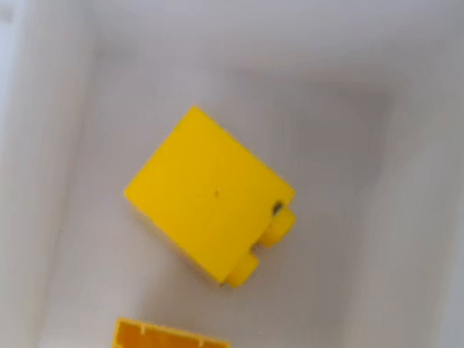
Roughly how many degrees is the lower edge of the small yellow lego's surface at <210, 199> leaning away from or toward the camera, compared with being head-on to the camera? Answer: 10° toward
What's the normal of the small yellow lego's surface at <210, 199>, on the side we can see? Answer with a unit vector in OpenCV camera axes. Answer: x=0.06, y=-0.21, z=-0.98
